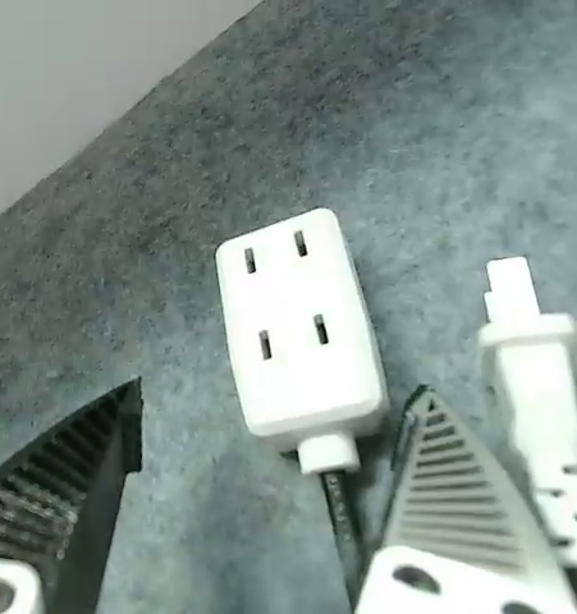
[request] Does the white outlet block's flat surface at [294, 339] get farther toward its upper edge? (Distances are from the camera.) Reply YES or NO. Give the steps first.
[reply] Normal (right, down, forward): (-0.24, -0.43, -0.87)
Result: YES
